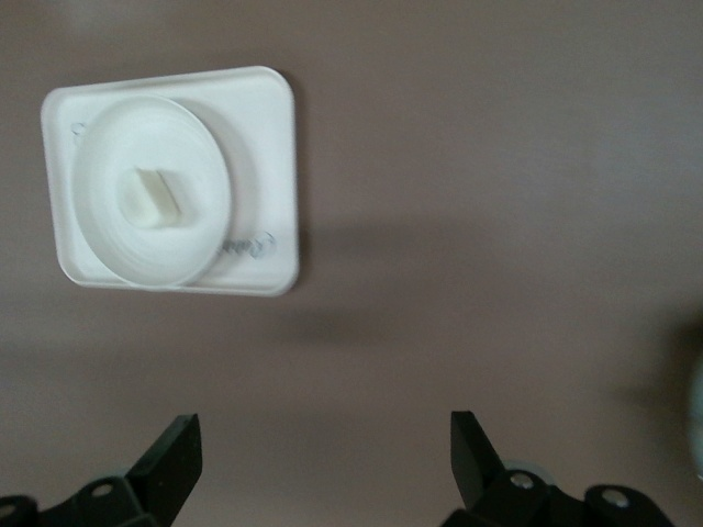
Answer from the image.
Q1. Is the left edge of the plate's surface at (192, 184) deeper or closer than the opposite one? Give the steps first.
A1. Normal (right, down, forward): x=-0.29, y=0.14, z=-0.95
Result: Deeper

